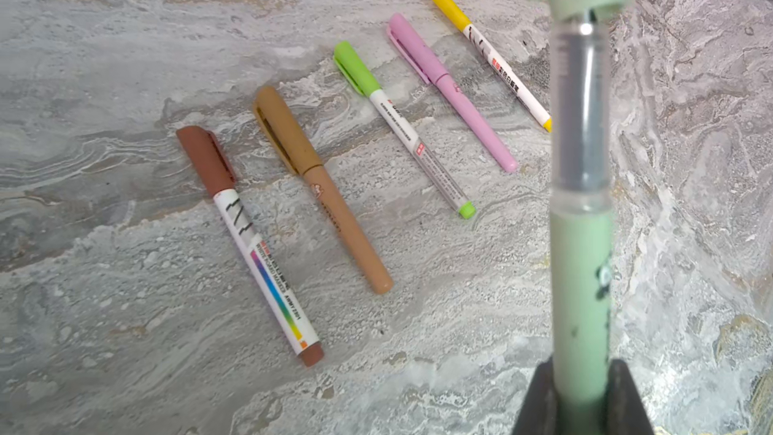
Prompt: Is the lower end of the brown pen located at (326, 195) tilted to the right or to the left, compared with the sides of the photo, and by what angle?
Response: 33 degrees right

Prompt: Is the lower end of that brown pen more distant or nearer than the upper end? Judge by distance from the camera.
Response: nearer

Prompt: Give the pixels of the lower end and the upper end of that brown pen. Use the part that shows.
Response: (388, 290) and (256, 89)

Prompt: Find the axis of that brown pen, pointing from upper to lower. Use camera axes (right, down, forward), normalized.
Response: [0.54, 0.80, -0.26]

